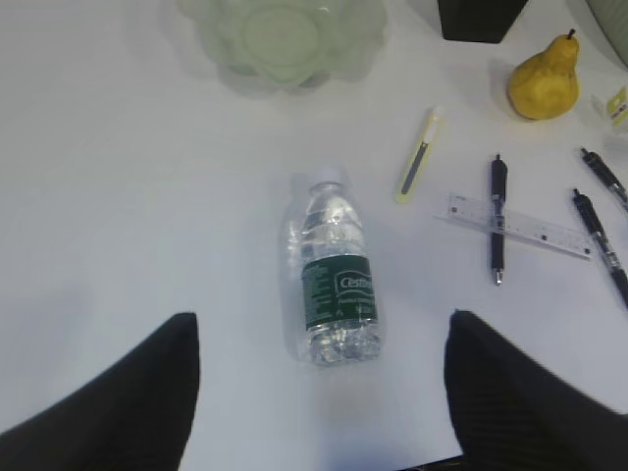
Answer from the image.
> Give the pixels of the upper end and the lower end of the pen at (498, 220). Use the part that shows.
(499, 154) and (497, 285)
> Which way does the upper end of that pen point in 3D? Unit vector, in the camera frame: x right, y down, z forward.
x=0.17, y=-0.92, z=0.36
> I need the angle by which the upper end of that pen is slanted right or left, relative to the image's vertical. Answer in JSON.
{"direction": "right", "degrees": 1}
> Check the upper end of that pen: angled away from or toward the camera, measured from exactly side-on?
away
